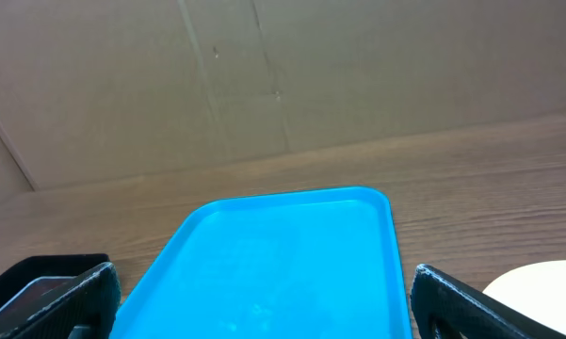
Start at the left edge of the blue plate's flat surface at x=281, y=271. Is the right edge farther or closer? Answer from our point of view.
Closer.
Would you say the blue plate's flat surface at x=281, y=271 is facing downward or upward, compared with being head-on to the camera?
Up.
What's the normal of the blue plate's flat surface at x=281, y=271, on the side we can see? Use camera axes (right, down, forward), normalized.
(-0.24, -0.87, -0.43)
